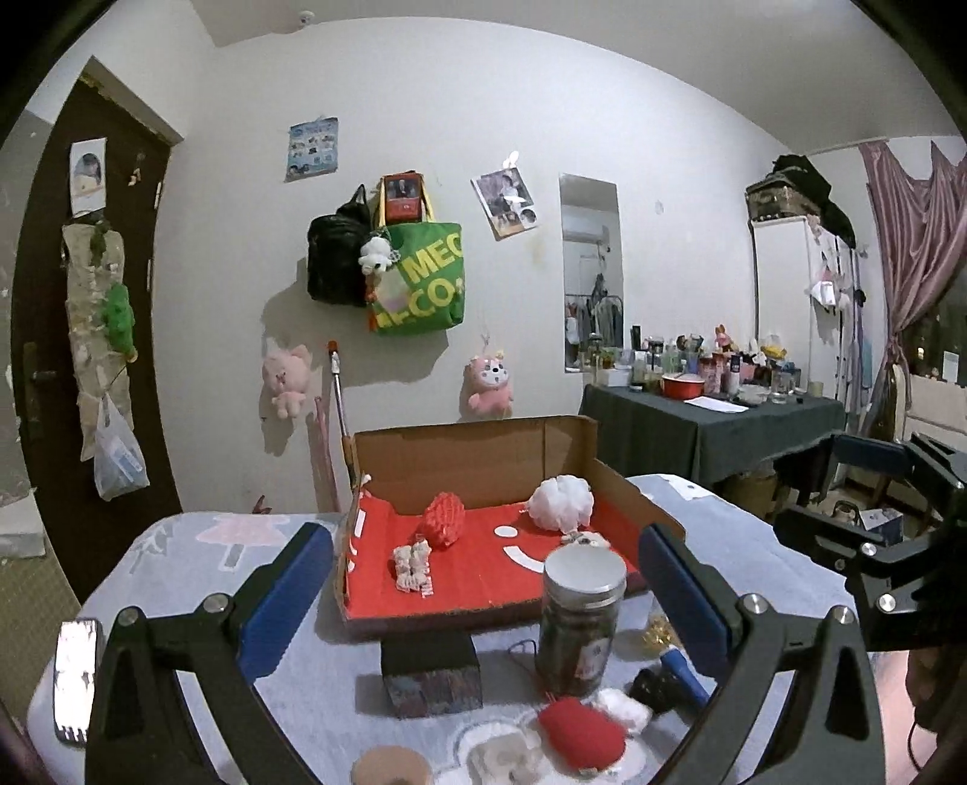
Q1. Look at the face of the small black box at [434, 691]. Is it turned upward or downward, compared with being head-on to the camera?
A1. down

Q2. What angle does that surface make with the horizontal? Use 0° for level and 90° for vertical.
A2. 89 degrees

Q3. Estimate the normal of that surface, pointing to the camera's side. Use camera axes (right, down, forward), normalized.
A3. (0.24, 0.14, -0.96)

